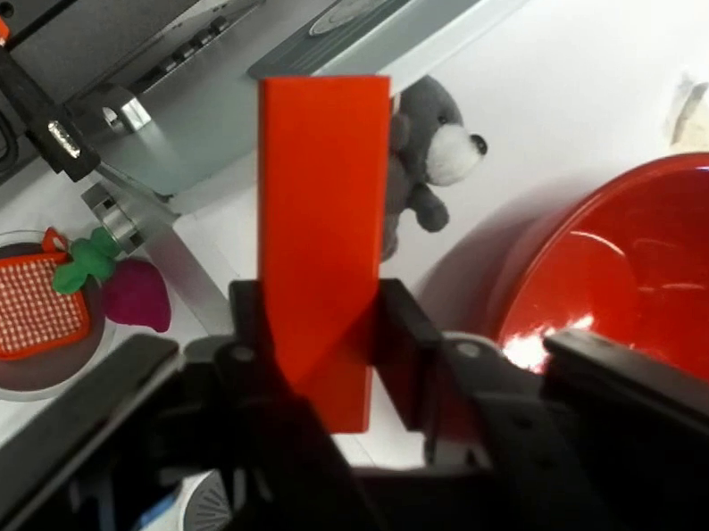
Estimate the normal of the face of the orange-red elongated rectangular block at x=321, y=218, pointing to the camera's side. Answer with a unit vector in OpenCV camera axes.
(0.26, 0.27, -0.93)
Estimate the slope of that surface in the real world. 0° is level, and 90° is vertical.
11°
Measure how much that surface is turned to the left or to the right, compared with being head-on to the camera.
13° to the right
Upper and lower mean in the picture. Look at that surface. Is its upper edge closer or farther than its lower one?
Closer
